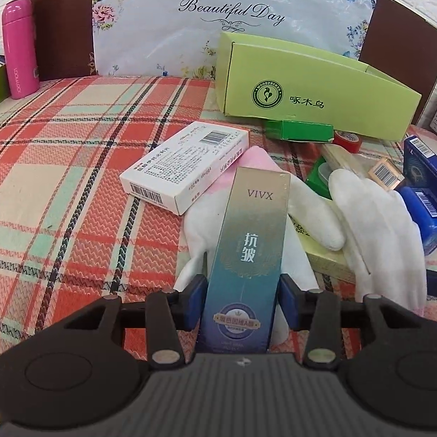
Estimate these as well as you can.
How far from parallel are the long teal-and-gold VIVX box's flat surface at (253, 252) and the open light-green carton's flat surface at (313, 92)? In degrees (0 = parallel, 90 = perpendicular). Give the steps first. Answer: Normal (right, down, forward): (-0.07, -0.52, -0.85)
Other normal: (0.08, 0.74, -0.67)
Result: 79°
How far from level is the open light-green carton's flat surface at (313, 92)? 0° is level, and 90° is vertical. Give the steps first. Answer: Normal (right, down, forward): (0.08, 0.74, -0.67)
Up: (0.11, -0.63, -0.77)
Result: 87°
